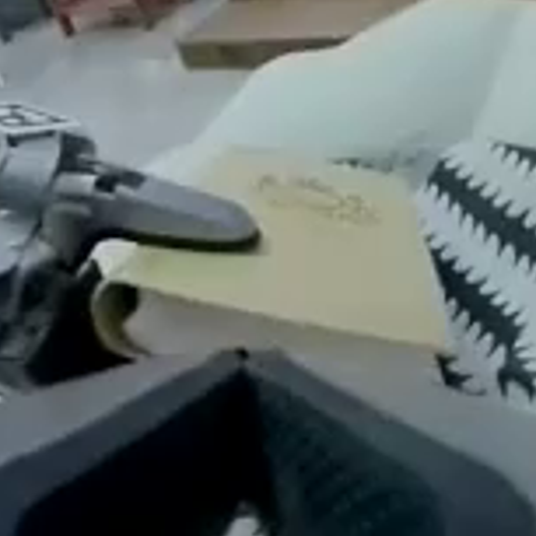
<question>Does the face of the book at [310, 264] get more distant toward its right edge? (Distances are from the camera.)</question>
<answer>yep</answer>
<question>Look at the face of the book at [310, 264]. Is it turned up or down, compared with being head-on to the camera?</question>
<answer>up</answer>
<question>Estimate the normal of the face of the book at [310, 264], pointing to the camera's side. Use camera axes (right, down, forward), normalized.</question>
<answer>x=0.17, y=-0.84, z=-0.51</answer>
